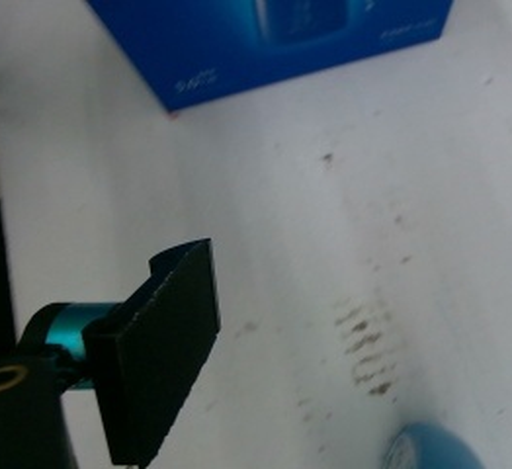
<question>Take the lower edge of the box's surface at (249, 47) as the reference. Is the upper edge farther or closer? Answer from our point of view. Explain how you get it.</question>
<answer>Normal (right, down, forward): [0.24, 0.92, -0.30]
Result: Closer.</answer>
